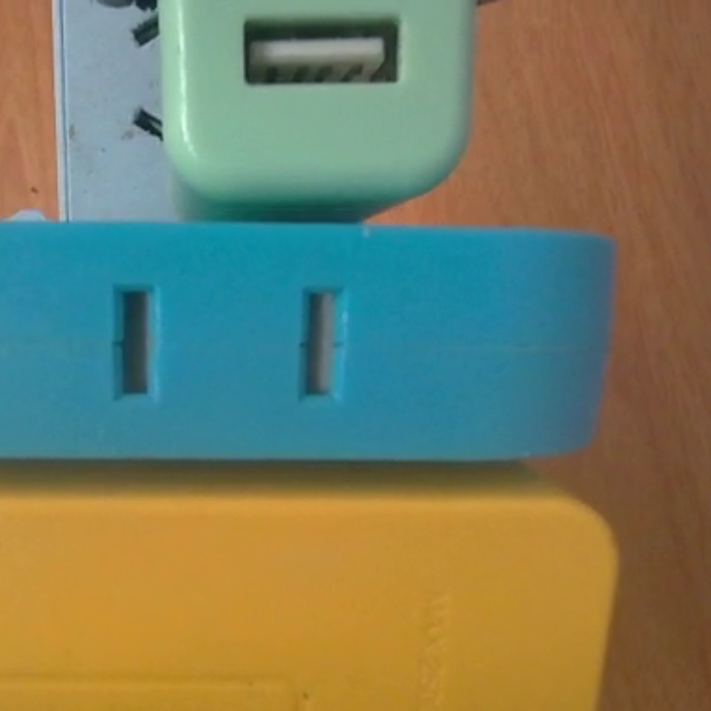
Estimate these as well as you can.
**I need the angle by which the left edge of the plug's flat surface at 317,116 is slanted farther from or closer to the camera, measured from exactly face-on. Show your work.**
Normal (right, down, forward): x=0.18, y=0.09, z=-0.98
Result: 7 degrees closer

